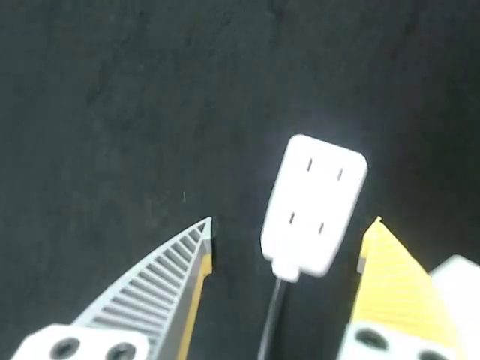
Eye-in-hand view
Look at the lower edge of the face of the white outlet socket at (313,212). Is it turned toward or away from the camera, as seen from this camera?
away

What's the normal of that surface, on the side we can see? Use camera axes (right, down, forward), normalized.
x=-0.07, y=0.19, z=-0.98

